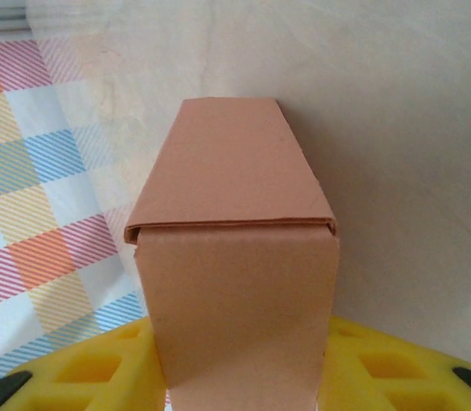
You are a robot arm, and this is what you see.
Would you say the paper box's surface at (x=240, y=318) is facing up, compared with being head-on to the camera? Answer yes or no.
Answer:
no
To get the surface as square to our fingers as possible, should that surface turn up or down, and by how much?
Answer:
turn it 3° up
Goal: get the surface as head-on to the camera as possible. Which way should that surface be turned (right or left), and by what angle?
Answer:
turn it 1° right
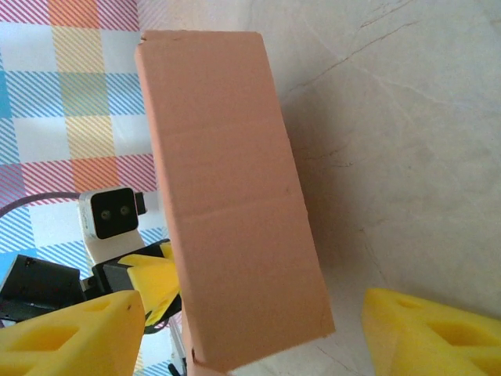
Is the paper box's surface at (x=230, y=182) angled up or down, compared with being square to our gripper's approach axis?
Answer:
up
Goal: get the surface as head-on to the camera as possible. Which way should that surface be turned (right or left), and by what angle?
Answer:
turn it 6° left
